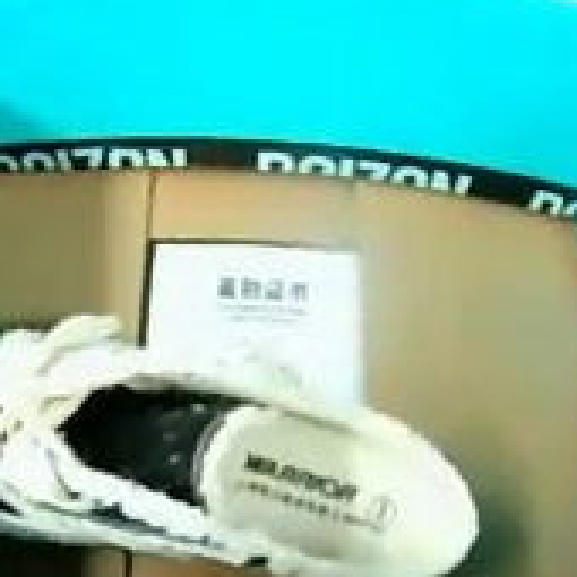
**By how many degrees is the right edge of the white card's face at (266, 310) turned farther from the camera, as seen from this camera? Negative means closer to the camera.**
1

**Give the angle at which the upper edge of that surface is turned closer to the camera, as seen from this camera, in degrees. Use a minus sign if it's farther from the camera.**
-23

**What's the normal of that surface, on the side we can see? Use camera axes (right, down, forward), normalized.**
(0.05, -0.42, -0.91)

